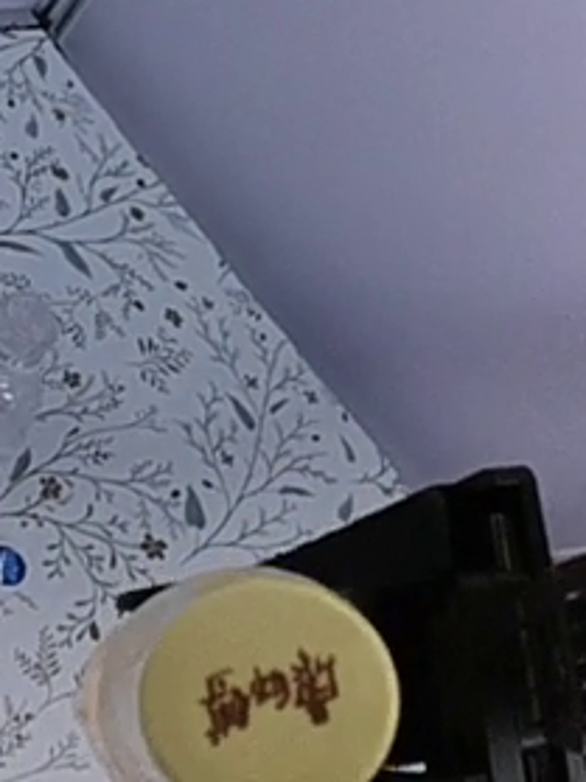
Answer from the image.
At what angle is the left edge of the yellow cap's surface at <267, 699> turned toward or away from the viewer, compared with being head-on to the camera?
5° toward
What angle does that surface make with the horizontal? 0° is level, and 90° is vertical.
37°
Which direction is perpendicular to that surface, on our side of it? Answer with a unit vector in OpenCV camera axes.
[0.10, -0.38, -0.92]
